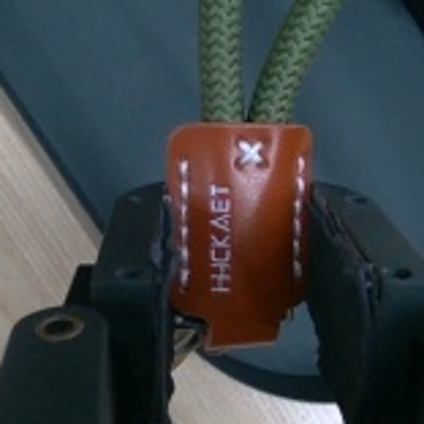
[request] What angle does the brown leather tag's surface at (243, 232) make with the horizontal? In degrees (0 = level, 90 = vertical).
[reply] 8 degrees
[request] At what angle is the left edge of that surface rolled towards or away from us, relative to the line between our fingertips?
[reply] 4 degrees towards
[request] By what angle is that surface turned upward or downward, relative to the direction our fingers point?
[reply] 11 degrees up
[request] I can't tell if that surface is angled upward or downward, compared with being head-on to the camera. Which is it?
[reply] down
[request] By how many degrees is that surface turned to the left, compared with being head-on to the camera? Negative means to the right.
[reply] -9
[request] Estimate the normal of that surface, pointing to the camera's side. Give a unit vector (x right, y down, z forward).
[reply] x=0.10, y=0.14, z=-0.99
